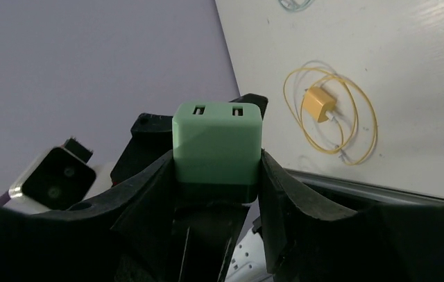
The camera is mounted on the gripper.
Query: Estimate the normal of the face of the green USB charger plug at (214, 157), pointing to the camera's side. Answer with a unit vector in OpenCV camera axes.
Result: [-0.08, 0.37, -0.93]
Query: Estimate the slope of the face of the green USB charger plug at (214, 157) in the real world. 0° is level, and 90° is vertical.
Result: 63 degrees
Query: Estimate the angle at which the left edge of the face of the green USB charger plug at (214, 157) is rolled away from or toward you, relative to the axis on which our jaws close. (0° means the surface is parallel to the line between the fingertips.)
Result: 3 degrees away from me
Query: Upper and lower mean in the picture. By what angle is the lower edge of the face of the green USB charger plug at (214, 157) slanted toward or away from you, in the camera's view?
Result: 25 degrees away from me
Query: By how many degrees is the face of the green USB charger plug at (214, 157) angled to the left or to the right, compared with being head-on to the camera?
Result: 7 degrees to the left
